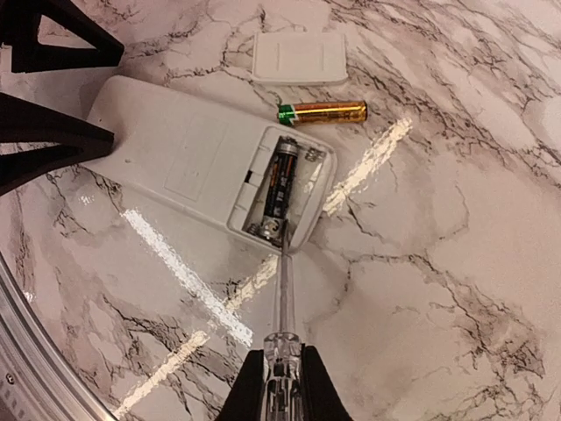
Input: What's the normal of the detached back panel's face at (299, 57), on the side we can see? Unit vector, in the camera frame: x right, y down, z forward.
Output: (-0.10, -0.07, -0.99)
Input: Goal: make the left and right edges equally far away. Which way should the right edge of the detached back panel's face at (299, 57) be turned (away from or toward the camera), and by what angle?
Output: Turn it away from the camera by 3°
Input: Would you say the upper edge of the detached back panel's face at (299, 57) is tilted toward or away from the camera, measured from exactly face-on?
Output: Away
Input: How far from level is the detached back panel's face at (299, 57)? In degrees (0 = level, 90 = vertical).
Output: 1°
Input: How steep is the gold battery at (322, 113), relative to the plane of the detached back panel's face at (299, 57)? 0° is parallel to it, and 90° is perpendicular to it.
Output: 4°
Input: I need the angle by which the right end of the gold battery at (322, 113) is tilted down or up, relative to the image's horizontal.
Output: Up by 3°
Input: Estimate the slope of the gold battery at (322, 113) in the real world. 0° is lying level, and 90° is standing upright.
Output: 3°
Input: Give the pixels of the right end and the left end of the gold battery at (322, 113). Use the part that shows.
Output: (367, 111) and (277, 116)
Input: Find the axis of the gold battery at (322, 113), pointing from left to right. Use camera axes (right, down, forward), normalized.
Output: (1.00, -0.07, -0.04)
